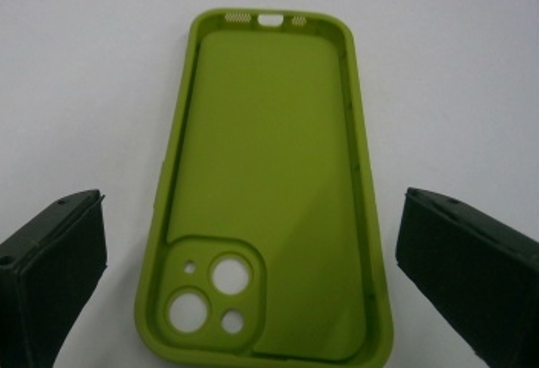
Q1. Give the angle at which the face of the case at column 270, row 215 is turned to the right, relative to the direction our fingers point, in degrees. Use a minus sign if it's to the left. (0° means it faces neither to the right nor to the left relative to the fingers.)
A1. 0

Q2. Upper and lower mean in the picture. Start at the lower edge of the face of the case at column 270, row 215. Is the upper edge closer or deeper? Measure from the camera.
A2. Deeper

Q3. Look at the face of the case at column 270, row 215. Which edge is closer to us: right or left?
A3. The left edge

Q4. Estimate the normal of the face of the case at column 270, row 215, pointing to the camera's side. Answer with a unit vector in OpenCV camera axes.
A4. x=0.14, y=-0.45, z=-0.88

